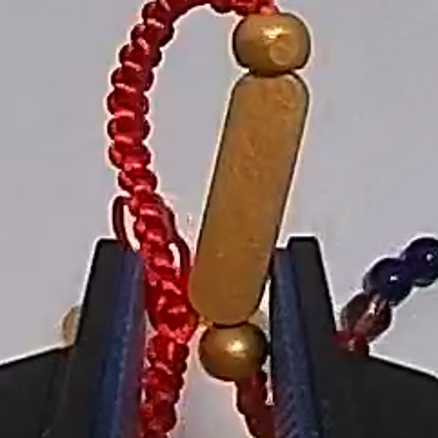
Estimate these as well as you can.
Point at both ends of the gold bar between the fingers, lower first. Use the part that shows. (220, 324) and (271, 70)
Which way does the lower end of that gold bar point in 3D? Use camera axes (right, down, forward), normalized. x=-0.19, y=0.97, z=0.13
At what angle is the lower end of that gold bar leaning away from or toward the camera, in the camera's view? 6 degrees away from the camera
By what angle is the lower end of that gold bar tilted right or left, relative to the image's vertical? 11 degrees left
